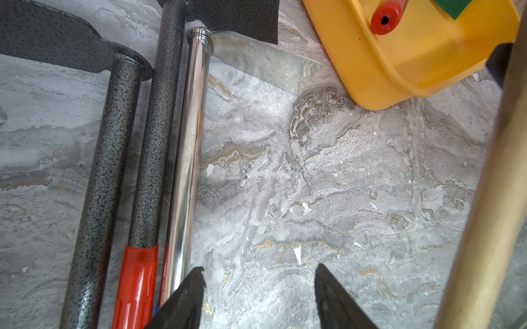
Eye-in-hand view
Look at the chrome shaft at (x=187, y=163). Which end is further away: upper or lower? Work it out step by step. Ends: upper (x=202, y=27); lower (x=170, y=304)
Axis, lower to upper (right, down, forward): x=0.04, y=-0.98, z=0.21
Result: the upper end
